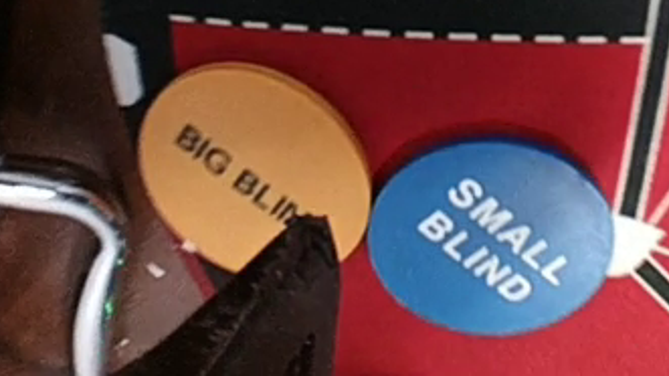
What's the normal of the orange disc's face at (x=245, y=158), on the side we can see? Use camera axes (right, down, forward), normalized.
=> (-0.20, 0.53, -0.82)
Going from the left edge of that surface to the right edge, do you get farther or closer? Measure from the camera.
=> Closer
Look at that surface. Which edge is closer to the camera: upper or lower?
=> Upper
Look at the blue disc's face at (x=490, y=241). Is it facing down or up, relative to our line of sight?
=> Down
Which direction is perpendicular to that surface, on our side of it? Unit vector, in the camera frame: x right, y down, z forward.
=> (-0.25, 0.49, -0.84)
